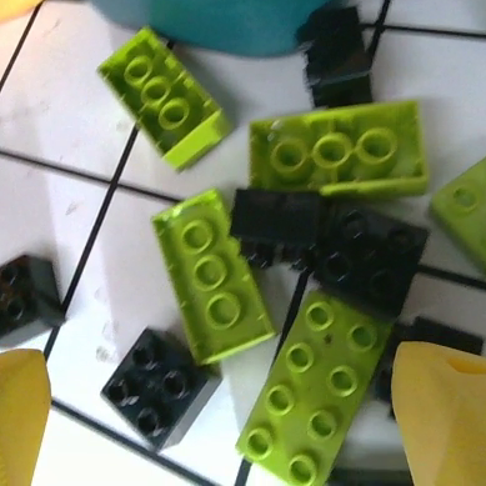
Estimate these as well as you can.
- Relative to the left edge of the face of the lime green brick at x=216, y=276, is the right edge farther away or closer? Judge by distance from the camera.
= Closer
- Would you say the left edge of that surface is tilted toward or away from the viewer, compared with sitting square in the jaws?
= Away from the viewer
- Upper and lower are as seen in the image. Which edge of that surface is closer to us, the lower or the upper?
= The lower edge
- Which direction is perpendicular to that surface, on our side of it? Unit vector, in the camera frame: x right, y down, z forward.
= (-0.29, -0.21, -0.93)
